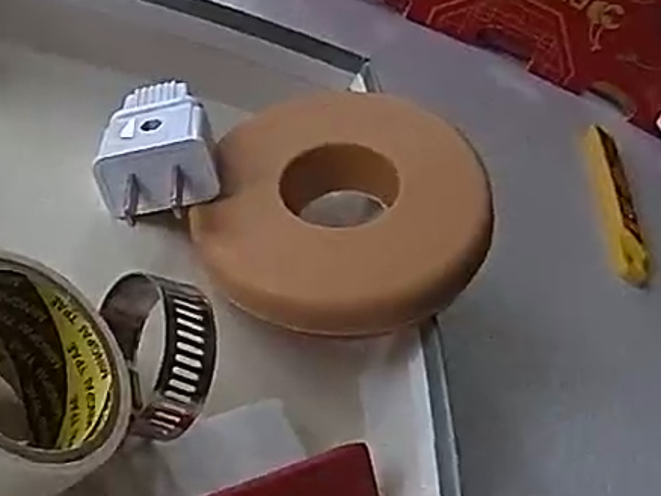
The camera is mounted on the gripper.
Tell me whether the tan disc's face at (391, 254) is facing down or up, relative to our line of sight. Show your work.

Normal (right, down, forward): (-0.05, -0.69, -0.72)
Result: up

